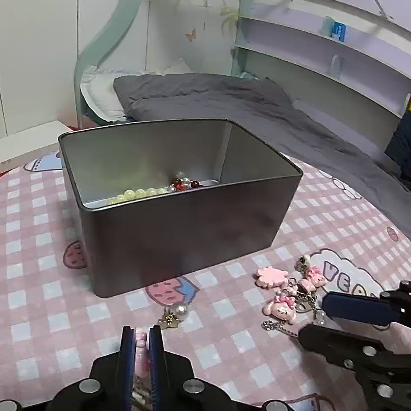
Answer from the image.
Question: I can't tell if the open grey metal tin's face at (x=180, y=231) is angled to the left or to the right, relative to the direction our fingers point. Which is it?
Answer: right

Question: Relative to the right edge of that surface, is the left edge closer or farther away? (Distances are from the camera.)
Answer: closer

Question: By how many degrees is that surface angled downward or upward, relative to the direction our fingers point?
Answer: down by 36 degrees

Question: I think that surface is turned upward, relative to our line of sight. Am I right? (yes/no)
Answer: no

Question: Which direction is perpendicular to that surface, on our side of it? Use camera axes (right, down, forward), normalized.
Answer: x=0.50, y=0.59, z=-0.63

